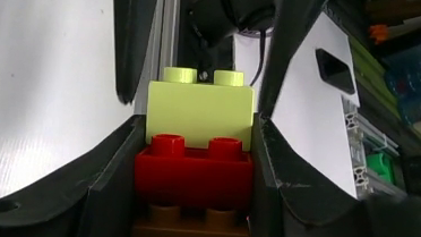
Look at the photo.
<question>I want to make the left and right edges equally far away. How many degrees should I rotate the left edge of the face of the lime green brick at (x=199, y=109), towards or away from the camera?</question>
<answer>turn it towards the camera by 2°</answer>
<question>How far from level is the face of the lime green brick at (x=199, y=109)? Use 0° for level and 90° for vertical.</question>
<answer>55°</answer>
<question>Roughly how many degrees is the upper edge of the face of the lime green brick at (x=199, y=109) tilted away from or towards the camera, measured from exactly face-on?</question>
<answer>0°</answer>
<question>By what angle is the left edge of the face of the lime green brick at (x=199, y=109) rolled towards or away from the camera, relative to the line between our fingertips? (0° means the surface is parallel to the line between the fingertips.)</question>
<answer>away by 1°</answer>
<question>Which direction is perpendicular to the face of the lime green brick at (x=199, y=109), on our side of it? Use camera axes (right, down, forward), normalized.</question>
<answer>x=-0.01, y=0.03, z=-1.00</answer>
